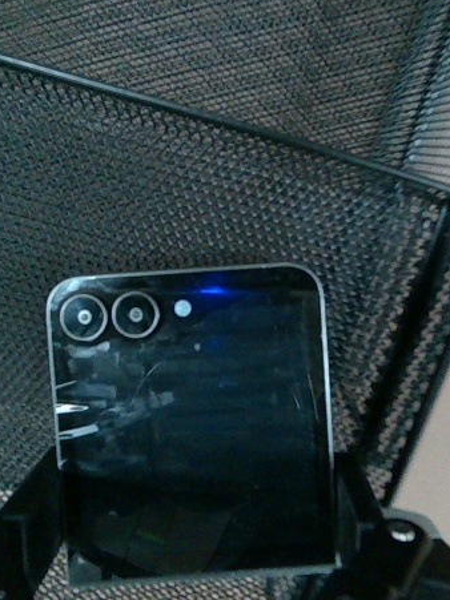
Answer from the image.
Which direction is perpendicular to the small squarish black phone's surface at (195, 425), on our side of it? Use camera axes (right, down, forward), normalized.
(0.03, 0.06, -1.00)
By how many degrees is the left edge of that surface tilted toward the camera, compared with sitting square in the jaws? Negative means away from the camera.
3
